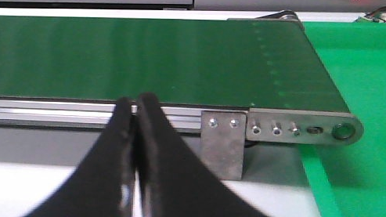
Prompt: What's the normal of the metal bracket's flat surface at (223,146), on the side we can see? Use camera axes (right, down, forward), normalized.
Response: (-0.03, 0.62, -0.78)

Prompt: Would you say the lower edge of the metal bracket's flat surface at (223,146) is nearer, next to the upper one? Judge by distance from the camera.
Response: No.

